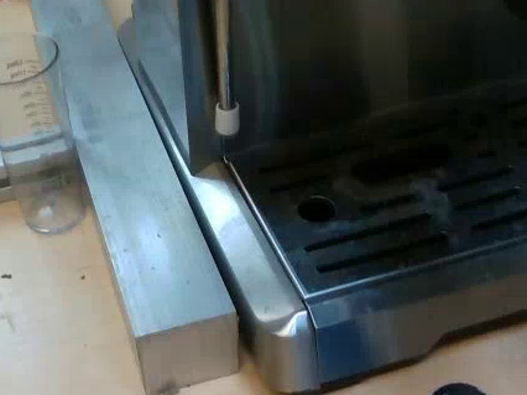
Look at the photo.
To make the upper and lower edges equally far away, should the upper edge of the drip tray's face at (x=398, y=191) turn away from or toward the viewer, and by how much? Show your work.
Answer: Normal (right, down, forward): x=-0.01, y=-0.75, z=-0.66
Result: turn it toward the viewer by 49°
